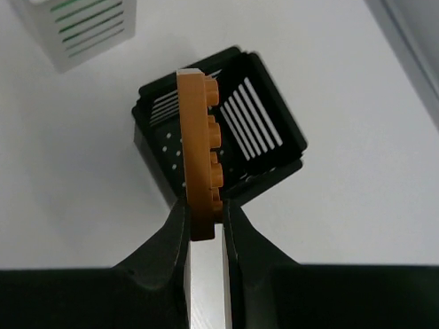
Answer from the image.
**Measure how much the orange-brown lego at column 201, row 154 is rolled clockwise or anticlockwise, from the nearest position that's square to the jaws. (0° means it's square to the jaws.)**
5 degrees anticlockwise.

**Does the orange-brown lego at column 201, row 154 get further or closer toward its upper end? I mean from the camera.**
Closer.

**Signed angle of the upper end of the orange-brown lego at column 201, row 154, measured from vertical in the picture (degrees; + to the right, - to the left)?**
-5

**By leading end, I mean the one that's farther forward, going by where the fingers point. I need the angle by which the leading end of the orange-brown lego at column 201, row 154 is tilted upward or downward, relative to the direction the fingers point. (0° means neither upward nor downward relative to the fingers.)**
53 degrees up.

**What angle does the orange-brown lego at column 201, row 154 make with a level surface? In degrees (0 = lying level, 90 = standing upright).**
20 degrees.

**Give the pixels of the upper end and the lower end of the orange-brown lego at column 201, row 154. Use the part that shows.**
column 194, row 69 and column 208, row 239

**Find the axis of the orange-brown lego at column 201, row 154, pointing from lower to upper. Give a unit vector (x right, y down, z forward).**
(-0.07, -0.97, -0.25)

